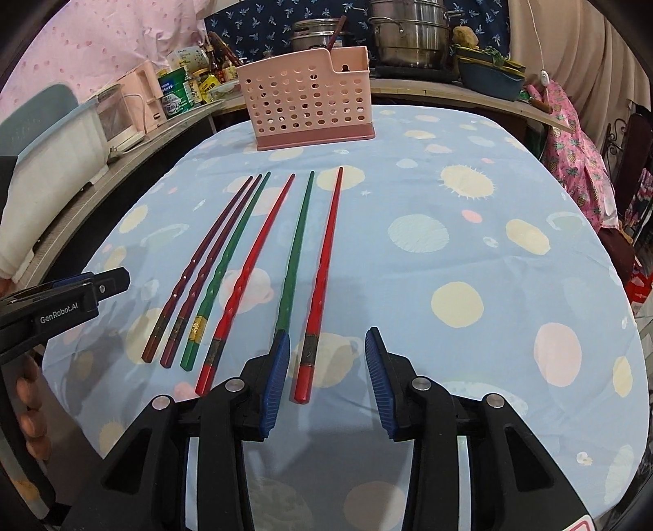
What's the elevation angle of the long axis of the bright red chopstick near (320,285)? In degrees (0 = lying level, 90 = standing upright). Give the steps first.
Ends: lower (300,403); upper (341,166)
Axis, upper to lower (right, down, forward): [-0.13, 0.76, -0.64]
Up: [-0.15, -0.66, -0.74]
Result: 0°
